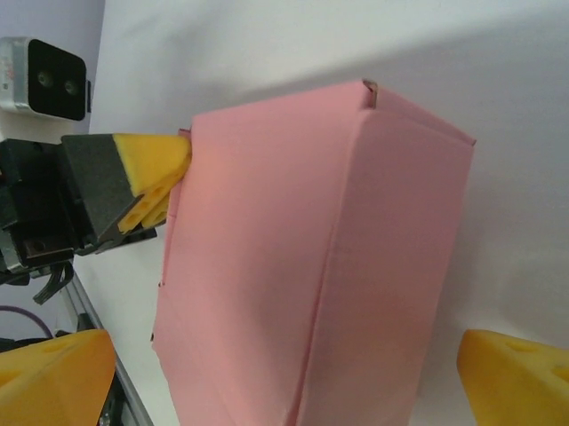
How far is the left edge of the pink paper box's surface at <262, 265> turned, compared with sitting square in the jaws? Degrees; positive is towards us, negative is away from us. -56
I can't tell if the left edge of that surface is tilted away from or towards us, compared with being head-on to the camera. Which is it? away
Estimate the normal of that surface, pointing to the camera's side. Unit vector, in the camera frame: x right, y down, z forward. [-0.84, -0.13, -0.53]
